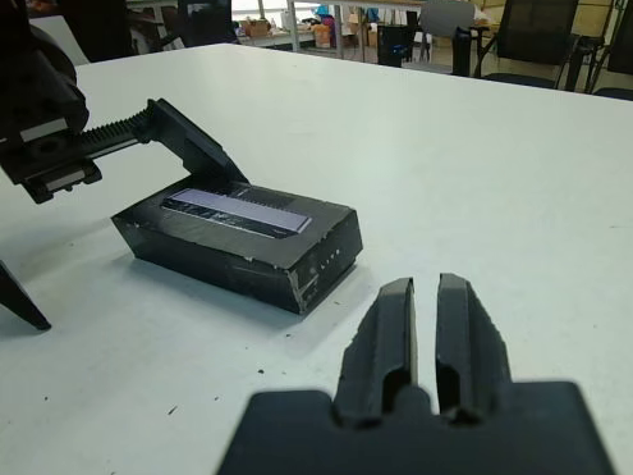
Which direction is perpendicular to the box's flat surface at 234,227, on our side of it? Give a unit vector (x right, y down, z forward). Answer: x=-0.21, y=-0.80, z=-0.57
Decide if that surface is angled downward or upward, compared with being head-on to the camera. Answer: Upward.
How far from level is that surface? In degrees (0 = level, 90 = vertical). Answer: 7 degrees.
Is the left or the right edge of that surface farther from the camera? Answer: The left edge.
